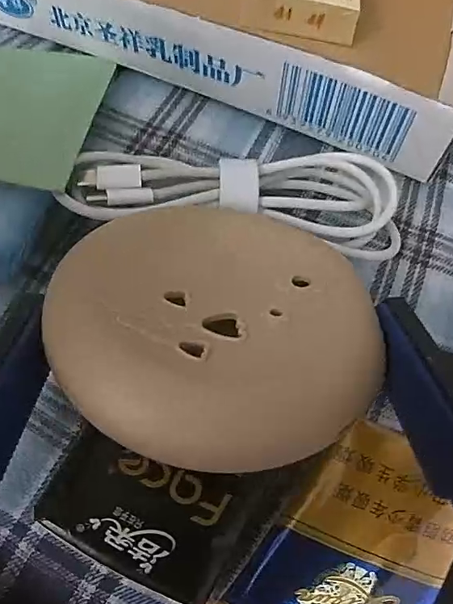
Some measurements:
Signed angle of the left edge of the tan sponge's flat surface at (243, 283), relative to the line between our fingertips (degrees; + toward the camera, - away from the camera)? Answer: 5
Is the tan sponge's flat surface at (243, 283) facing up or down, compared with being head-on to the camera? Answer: Up.
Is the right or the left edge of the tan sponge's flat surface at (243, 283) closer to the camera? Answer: Left.
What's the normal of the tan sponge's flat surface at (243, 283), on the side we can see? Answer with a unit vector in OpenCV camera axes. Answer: (0.12, -0.65, -0.75)
